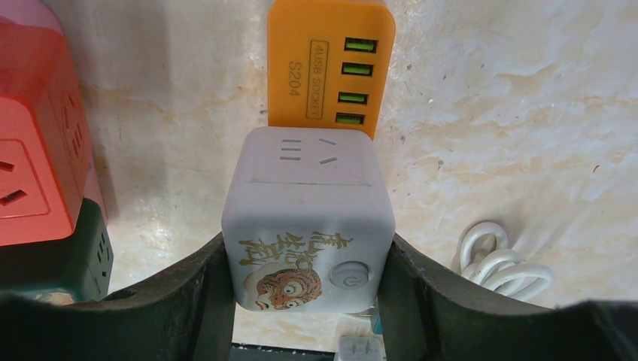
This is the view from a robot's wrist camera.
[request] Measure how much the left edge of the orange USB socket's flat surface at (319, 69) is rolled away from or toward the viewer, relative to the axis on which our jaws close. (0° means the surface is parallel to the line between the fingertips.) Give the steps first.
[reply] Normal (right, down, forward): (0.01, 0.61, -0.79)
Line between the fingertips: (1.00, 0.01, 0.01)
Result: 0°
